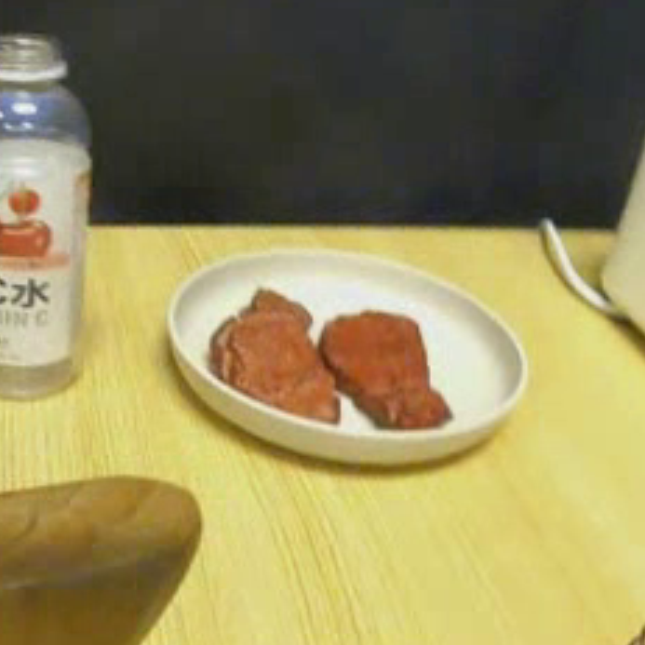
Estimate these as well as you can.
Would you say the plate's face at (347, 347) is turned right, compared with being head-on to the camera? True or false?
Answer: true
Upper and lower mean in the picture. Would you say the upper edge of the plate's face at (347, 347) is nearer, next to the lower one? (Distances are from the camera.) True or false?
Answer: false
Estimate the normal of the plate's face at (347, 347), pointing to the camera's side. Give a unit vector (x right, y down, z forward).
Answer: [0.17, -0.85, -0.51]
